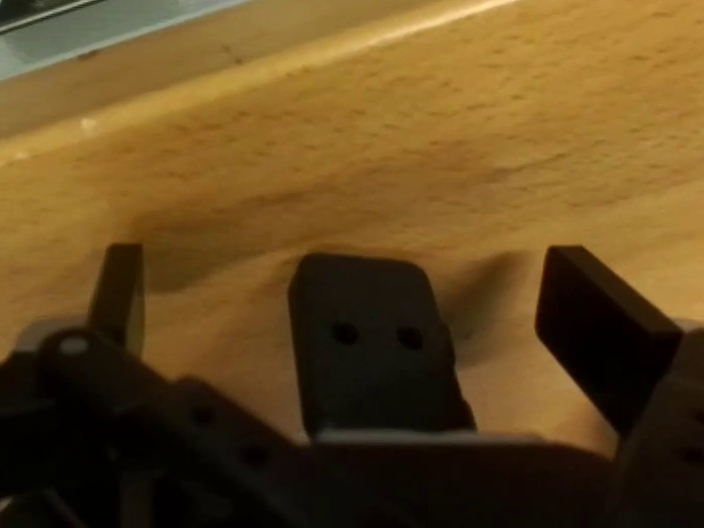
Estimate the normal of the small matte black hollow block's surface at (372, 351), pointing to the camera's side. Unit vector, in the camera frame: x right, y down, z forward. [0.26, -0.62, -0.74]
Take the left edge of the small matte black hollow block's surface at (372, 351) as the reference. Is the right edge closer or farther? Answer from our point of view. farther
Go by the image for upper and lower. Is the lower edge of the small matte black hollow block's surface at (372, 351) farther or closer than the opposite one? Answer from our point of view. closer
